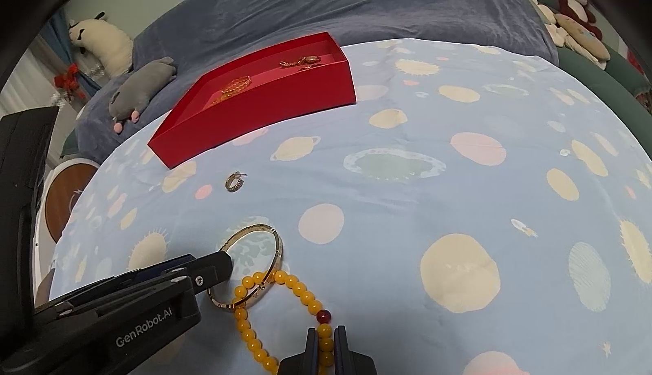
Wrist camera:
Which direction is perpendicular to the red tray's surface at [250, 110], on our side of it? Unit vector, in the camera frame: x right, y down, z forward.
(0.09, 0.71, -0.70)

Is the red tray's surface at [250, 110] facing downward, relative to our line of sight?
Yes.

